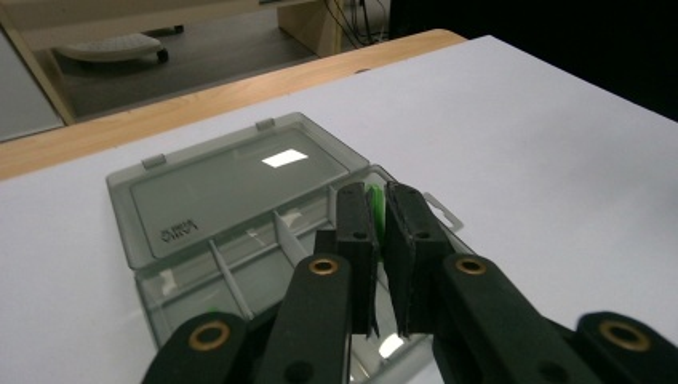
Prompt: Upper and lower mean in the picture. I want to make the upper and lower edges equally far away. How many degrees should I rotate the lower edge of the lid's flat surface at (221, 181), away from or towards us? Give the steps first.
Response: Normal (right, down, forward): [0.07, -0.69, -0.72]
Result: Turn it away from us by 46°.

